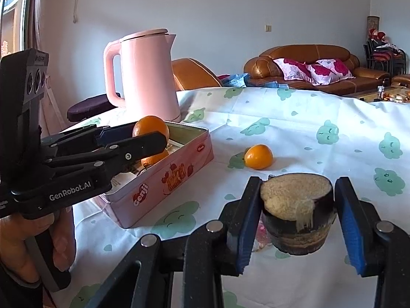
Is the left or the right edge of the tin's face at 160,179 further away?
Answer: Right.
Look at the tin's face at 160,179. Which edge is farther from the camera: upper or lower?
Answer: Lower.
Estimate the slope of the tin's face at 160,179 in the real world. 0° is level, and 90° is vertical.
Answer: 87 deg.
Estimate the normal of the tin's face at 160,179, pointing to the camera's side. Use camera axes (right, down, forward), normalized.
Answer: [0.75, 0.13, -0.65]
